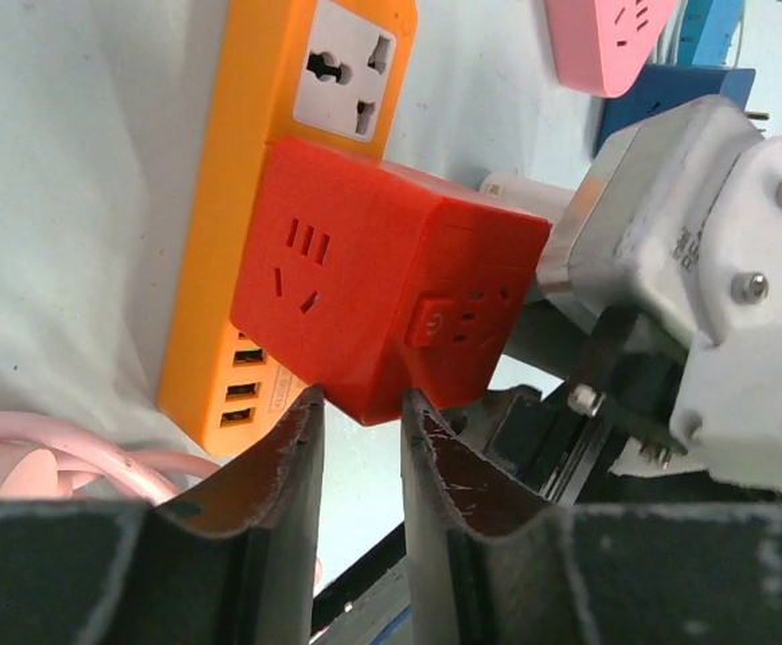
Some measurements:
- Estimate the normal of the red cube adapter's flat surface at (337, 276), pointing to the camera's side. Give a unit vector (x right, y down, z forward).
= (-0.60, 0.05, -0.80)
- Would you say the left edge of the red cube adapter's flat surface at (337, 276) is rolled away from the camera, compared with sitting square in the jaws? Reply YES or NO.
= YES
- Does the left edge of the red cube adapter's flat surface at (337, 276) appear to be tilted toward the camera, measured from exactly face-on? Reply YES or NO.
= NO
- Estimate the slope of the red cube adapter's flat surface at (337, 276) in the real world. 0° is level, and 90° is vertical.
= 84°
